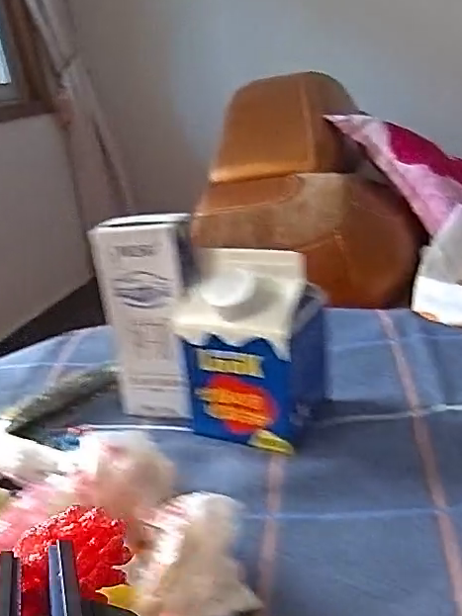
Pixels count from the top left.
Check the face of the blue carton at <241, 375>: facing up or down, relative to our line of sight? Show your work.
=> Normal (right, down, forward): x=-0.43, y=0.31, z=-0.85
Result: Down
